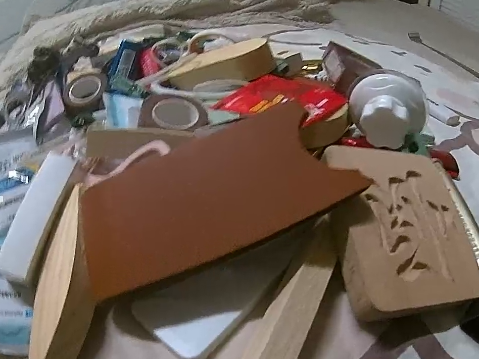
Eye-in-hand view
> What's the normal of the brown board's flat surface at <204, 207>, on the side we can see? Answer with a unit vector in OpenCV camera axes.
(-0.13, -0.52, -0.84)
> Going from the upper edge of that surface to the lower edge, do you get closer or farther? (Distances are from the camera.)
closer
